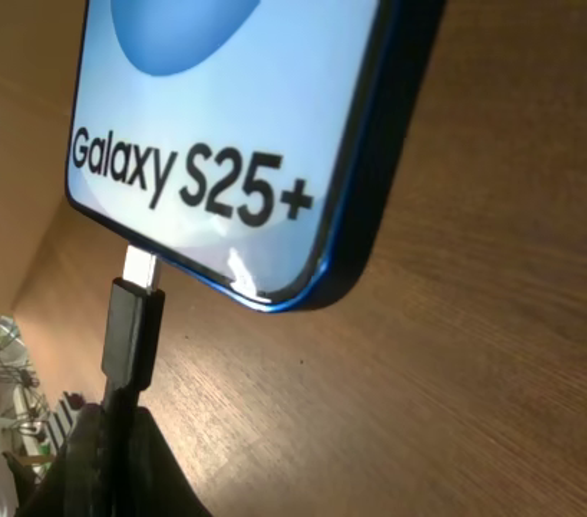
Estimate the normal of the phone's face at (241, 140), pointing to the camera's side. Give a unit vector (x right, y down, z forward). (-0.60, -0.05, -0.80)
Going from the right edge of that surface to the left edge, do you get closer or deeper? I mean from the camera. Deeper
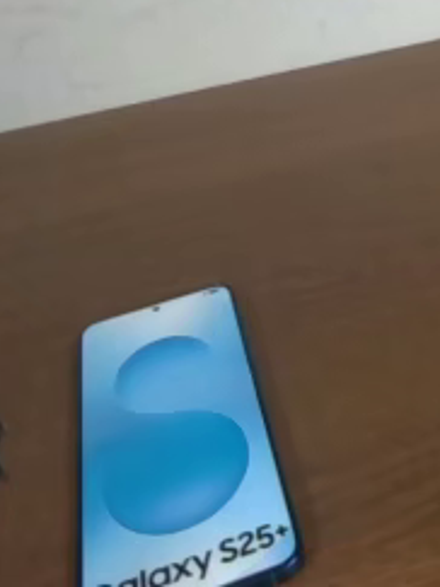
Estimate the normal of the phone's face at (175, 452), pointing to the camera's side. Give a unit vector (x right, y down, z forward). (-0.24, -0.76, -0.61)
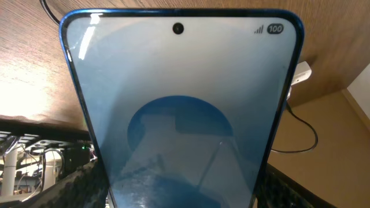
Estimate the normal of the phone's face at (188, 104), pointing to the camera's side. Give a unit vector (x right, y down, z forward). (-0.05, 0.45, -0.89)
